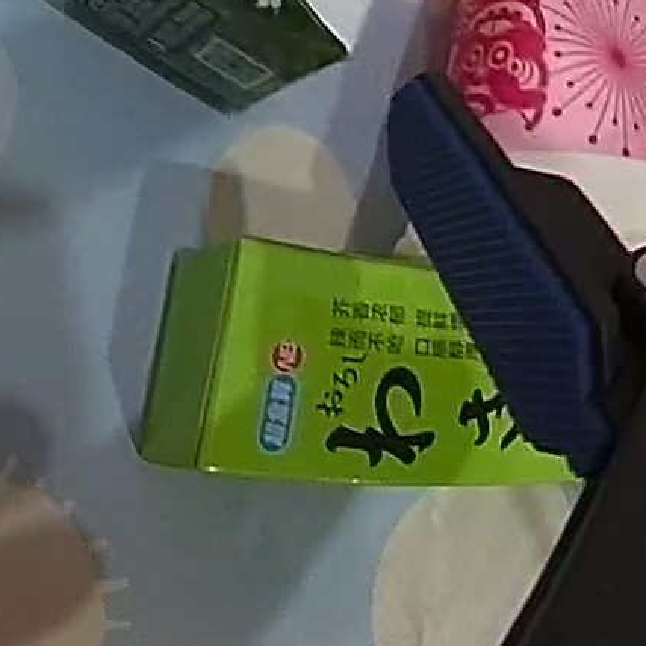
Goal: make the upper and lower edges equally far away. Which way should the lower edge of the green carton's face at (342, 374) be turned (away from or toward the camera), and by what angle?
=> turn it away from the camera by 2 degrees
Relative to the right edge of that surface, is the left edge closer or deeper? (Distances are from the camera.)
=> closer
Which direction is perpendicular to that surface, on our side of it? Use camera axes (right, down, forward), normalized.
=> [0.45, -0.09, -0.89]
